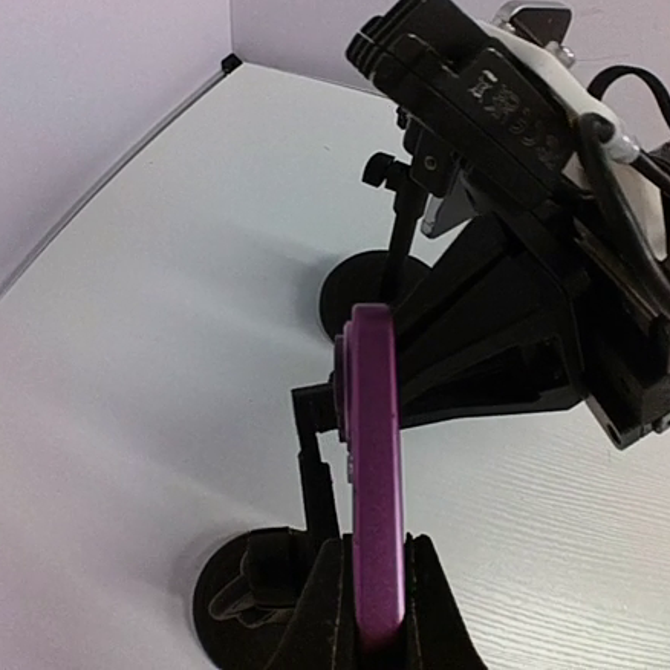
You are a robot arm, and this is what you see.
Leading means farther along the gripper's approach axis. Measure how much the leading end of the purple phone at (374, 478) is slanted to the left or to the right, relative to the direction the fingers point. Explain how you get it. Ends: upper (364, 304); lower (385, 651)
Axis, lower to upper (right, down, forward): x=-0.02, y=-0.89, z=0.46
Fingers: x=0.07, y=-0.50, z=0.87
Result: 4° left.
